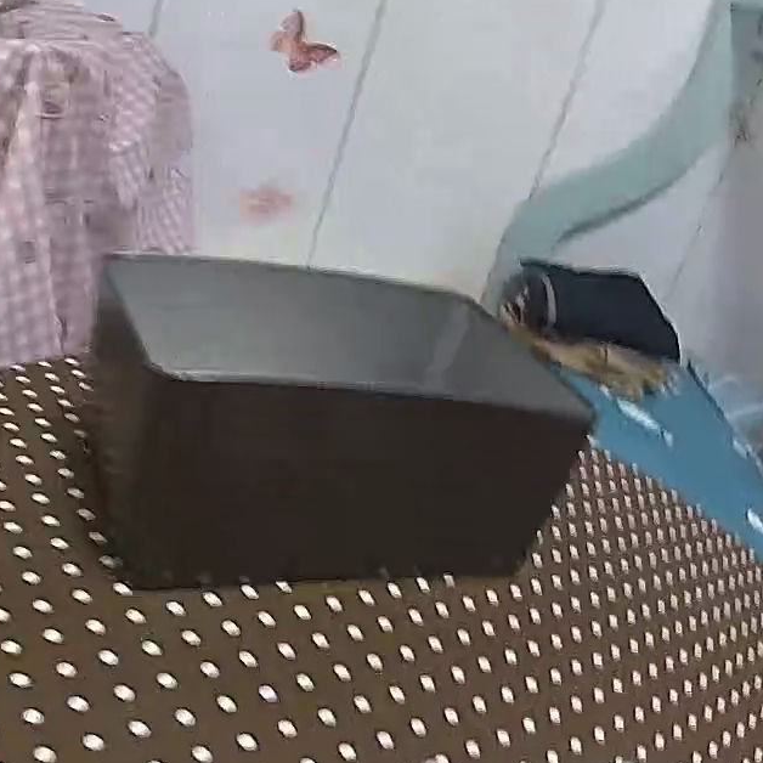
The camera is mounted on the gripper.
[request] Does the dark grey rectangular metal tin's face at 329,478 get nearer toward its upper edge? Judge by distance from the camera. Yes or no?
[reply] Yes.
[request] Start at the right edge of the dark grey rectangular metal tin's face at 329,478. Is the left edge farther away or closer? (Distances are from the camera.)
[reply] Closer.
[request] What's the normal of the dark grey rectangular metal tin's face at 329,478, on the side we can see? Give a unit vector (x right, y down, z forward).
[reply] x=0.40, y=0.50, z=-0.77
